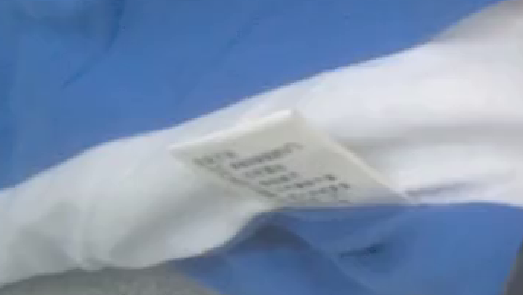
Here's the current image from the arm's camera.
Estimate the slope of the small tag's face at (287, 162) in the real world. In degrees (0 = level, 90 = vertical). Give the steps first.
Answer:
Normal (right, down, forward): [-0.47, 0.69, -0.55]
Up: [-0.55, -0.38, -0.74]
Result: 66°.
